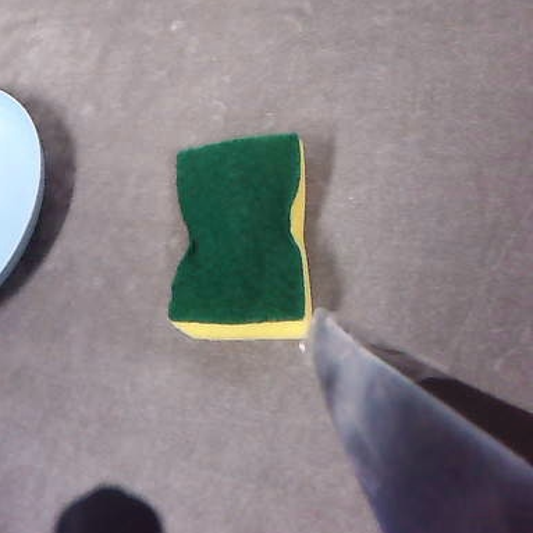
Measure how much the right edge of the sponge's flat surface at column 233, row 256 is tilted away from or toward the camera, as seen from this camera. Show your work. Normal (right, down, forward): (-0.26, -0.27, -0.93)
Result: 18 deg toward
